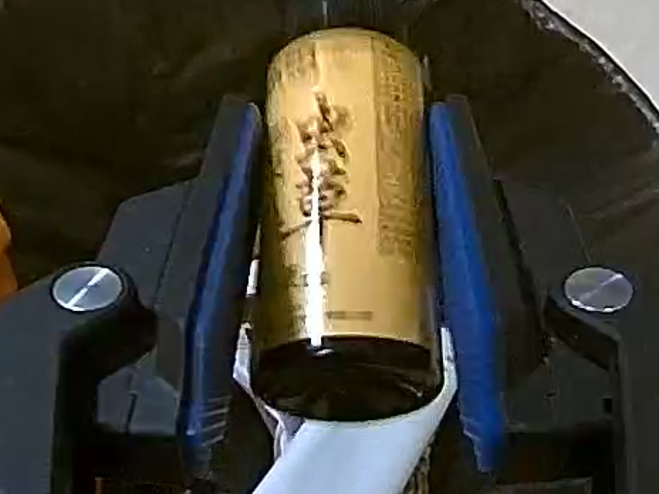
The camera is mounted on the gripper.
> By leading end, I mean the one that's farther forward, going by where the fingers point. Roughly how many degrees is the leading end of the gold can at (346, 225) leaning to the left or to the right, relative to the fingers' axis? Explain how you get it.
Ends: upper (344, 30); lower (349, 419)
Axis, lower to upper (right, down, forward): (0.00, -0.95, 0.31)
Fingers: (0.02, -0.60, 0.80)
Result: 1° left
